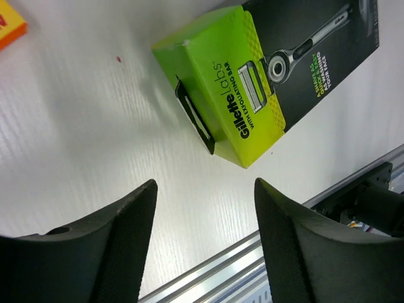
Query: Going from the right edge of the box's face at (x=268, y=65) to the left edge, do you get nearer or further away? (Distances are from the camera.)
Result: Nearer.
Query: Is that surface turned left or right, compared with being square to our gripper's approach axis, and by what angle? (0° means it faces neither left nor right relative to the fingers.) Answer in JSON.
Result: {"direction": "right", "degrees": 35}
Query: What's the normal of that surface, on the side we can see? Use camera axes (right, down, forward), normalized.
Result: x=0.50, y=0.29, z=-0.81
